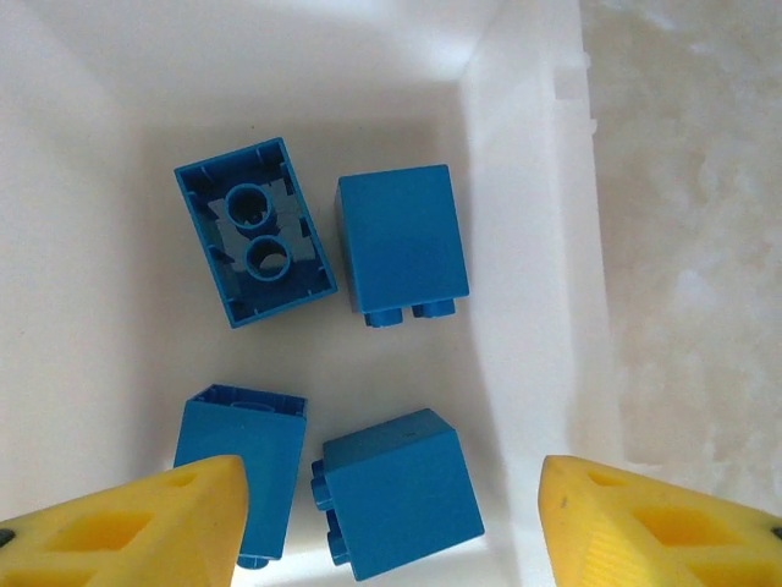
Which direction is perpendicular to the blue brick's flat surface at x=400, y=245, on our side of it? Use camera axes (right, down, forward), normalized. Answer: (0.14, -0.04, -0.99)
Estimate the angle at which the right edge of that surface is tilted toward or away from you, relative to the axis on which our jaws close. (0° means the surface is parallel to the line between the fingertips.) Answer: away by 8 deg
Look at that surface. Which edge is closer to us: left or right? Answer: left
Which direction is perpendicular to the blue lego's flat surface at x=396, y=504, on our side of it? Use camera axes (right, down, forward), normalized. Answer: (0.15, -0.05, -0.99)
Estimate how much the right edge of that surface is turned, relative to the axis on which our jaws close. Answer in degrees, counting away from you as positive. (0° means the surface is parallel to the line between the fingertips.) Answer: 8
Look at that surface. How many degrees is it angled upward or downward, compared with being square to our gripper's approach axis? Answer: up by 28 deg
